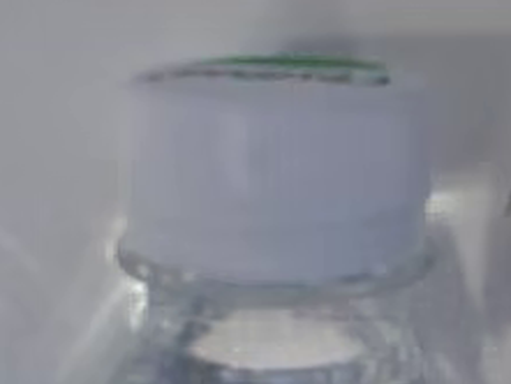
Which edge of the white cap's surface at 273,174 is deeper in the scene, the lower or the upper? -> lower
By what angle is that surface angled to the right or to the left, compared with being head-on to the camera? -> right by 5 degrees
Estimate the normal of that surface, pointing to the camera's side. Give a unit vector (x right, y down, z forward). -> [0.07, 0.24, -0.97]
